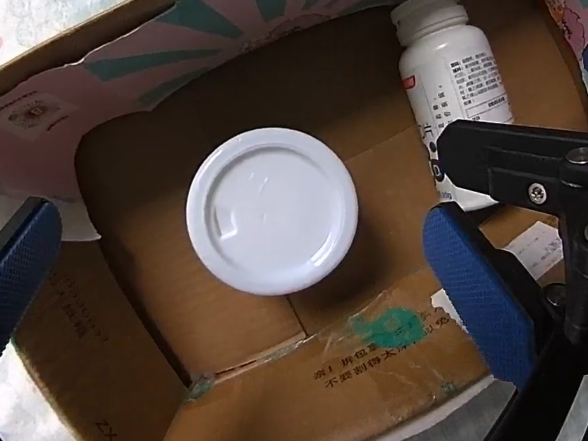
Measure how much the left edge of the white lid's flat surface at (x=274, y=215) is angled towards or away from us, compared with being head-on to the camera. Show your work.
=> Normal (right, down, forward): [0.13, 0.11, -0.99]
Result: towards by 5 degrees
